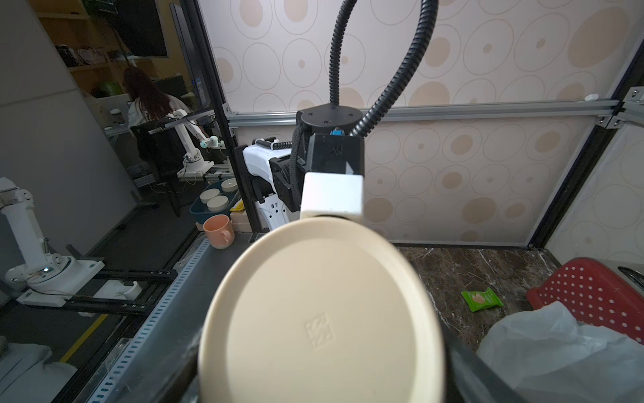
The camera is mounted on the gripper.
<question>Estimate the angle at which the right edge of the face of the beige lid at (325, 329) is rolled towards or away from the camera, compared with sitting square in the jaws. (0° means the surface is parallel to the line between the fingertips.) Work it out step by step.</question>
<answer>Normal (right, down, forward): [-0.06, -0.59, -0.81]
Line between the fingertips: [1.00, 0.01, 0.00]
Result: 4° towards the camera.</answer>
